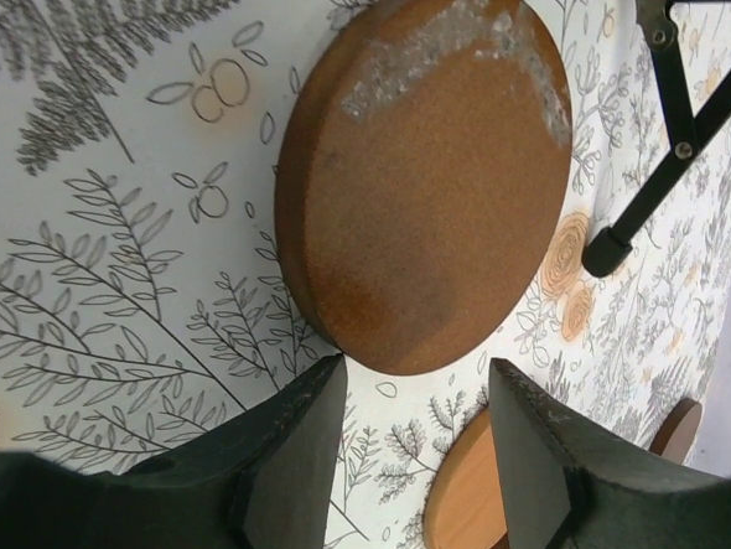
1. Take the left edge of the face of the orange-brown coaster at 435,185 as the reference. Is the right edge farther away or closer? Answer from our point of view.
farther away
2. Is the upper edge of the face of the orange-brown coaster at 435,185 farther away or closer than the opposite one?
closer
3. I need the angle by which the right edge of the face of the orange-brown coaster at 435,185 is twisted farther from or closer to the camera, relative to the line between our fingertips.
farther from the camera by 44 deg
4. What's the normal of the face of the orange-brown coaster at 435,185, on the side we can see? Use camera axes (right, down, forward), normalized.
(0.62, 0.31, -0.72)
